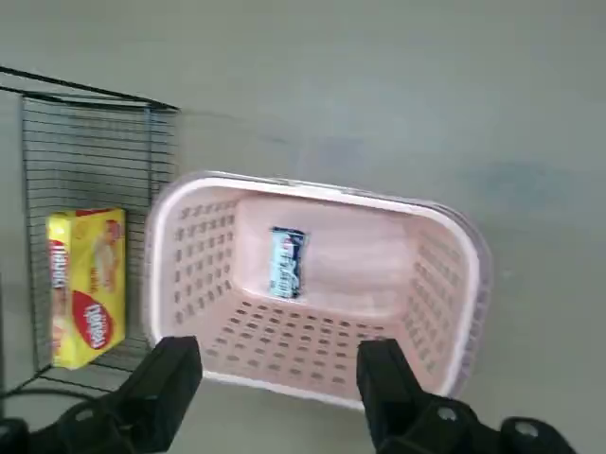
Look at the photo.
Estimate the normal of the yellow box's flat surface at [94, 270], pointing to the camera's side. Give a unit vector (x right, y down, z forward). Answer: x=0.94, y=0.16, z=-0.31
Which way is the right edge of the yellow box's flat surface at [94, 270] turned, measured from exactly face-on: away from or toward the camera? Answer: away
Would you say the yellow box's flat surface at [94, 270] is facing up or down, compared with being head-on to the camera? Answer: down
